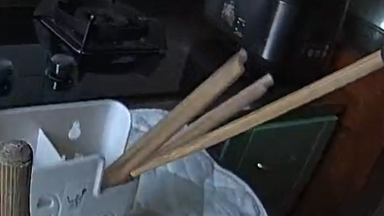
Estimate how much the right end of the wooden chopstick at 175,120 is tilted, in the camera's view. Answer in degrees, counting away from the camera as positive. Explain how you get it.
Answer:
Ends: right 248,55; left 100,185
Axis, left to right (right, down, forward): [0.75, -0.65, -0.09]
Result: -8
